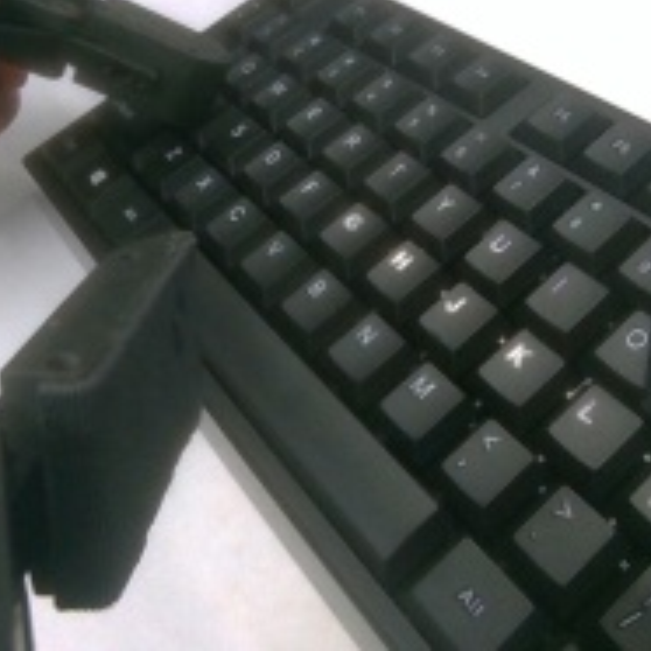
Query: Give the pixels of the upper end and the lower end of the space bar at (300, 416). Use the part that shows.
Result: (186, 278) and (421, 561)
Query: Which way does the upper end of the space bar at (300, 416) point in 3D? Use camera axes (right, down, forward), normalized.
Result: [-0.56, -0.57, 0.59]
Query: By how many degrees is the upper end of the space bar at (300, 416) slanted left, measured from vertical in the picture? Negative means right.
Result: 40
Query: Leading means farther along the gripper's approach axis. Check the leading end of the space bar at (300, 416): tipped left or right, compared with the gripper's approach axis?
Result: left
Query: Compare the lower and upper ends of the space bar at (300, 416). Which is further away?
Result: upper
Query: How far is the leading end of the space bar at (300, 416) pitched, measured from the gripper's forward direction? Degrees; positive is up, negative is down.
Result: 20
